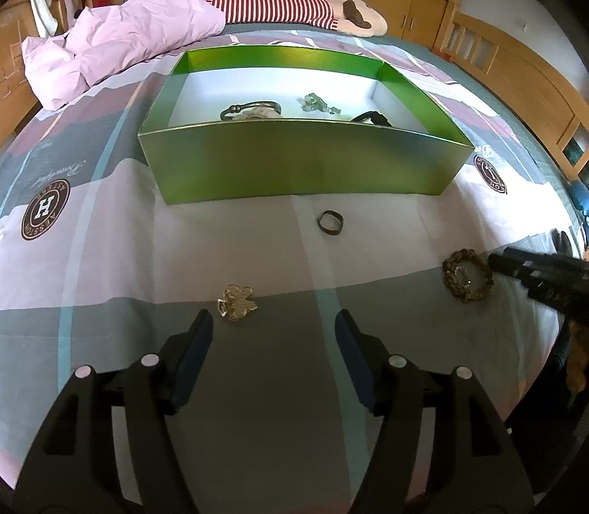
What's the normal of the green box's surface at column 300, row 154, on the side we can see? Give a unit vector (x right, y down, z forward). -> (0.17, 0.89, -0.42)
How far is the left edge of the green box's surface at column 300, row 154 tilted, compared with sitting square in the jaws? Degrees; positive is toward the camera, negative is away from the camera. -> 7
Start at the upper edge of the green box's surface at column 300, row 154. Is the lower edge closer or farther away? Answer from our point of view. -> Farther away.
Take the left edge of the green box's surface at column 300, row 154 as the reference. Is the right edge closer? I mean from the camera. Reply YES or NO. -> NO
